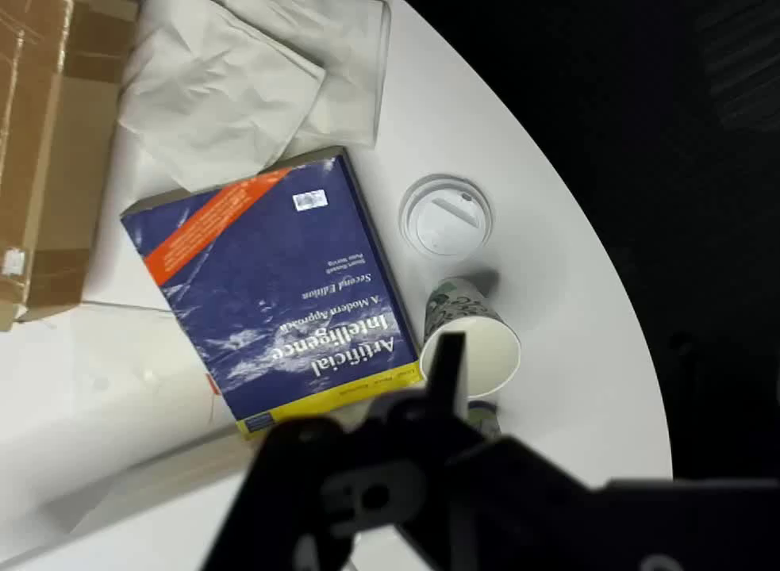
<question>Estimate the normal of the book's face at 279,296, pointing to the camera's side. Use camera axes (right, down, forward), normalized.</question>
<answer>x=0.03, y=0.37, z=-0.93</answer>
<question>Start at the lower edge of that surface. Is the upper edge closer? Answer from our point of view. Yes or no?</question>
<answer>yes</answer>
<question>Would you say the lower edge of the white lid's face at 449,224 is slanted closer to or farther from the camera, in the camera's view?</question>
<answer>farther from the camera</answer>
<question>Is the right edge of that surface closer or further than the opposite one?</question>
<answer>further</answer>
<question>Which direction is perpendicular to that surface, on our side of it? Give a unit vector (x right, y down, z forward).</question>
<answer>x=0.08, y=0.43, z=-0.90</answer>
